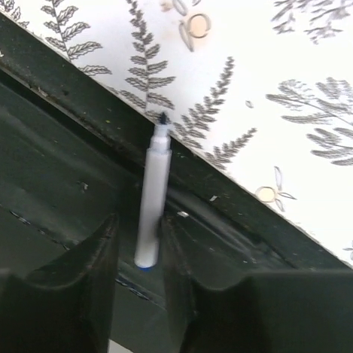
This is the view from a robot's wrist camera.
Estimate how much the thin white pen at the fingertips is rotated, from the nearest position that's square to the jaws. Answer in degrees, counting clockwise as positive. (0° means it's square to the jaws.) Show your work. Ends: upper 165,112; lower 143,269
Axis, lower to upper (right, down, forward): (0.15, -0.87, -0.47)
Fingers: (-0.07, -0.75, 0.66)
Result: 6
